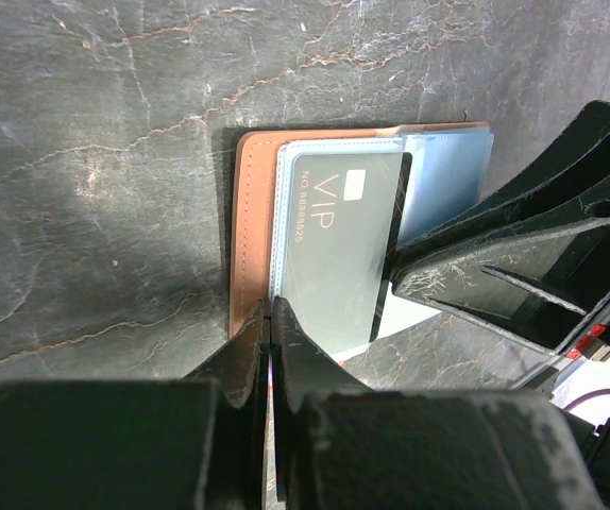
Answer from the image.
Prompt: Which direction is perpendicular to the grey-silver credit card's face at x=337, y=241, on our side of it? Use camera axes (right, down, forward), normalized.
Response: [0.59, 0.34, -0.73]

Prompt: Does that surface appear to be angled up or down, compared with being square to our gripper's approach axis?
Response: Up

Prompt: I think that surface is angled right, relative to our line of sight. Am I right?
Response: Yes

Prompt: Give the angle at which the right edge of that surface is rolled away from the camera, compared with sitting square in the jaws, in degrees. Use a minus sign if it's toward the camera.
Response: 33

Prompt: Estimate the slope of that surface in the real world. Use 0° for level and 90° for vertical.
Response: 6°

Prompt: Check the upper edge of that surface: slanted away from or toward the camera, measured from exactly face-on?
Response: Toward

